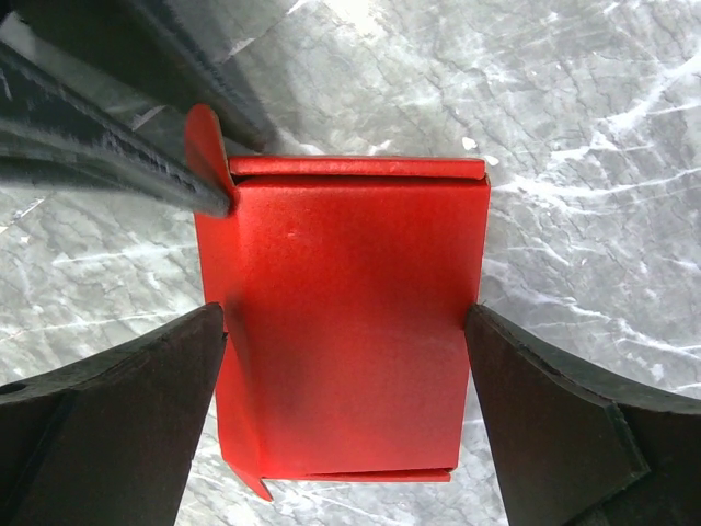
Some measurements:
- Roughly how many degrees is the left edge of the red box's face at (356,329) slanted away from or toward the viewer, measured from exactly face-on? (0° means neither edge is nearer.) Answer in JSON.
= {"direction": "toward", "degrees": 3}
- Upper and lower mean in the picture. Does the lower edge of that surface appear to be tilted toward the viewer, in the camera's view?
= No
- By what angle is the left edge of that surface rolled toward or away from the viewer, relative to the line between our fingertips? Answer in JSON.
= {"direction": "toward", "degrees": 3}
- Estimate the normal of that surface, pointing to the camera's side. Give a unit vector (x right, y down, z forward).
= [0.03, 0.35, -0.94]
